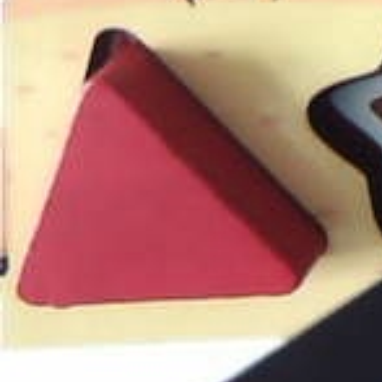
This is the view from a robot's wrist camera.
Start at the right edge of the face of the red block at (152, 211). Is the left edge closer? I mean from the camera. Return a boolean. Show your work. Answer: Normal (right, down, forward): x=-0.41, y=0.53, z=-0.74
Result: false
